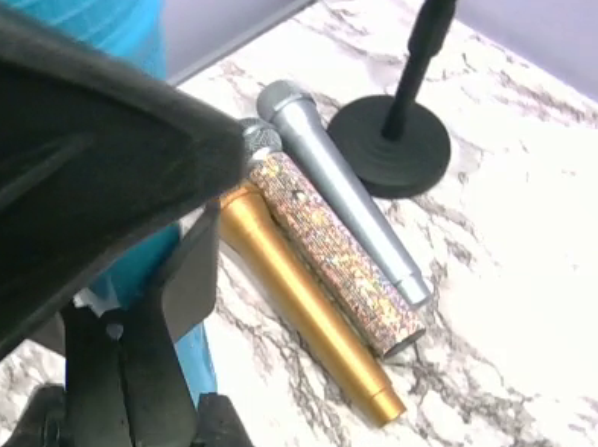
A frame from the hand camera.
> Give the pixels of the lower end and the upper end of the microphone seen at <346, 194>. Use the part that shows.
<424, 302> and <267, 85>
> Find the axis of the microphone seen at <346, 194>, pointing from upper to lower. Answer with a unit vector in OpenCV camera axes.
x=0.52, y=0.77, z=-0.38
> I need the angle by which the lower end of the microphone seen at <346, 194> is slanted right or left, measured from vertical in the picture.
36 degrees right
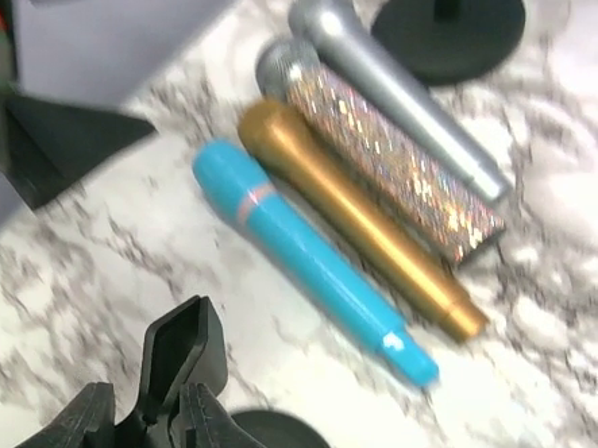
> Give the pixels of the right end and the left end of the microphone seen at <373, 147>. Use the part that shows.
<483, 249> and <265, 48>
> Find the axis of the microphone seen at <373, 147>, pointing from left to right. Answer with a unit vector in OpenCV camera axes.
x=0.62, y=0.68, z=-0.40
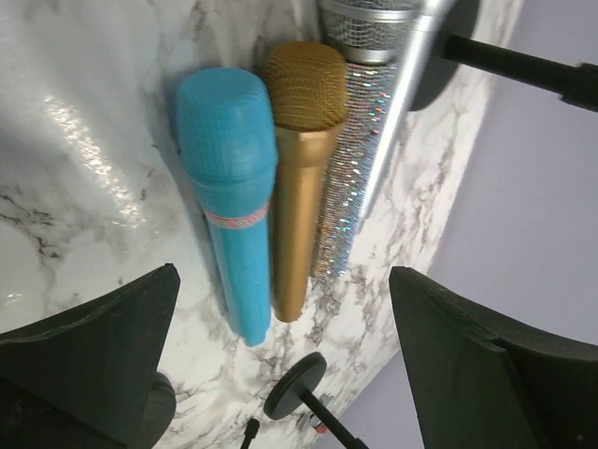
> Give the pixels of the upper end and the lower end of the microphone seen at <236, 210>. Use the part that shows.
<218, 68> and <254, 345>
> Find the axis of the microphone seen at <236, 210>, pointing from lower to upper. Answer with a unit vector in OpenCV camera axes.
x=0.04, y=-0.66, z=-0.75
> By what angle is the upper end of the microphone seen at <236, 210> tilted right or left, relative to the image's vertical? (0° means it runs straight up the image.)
7 degrees left
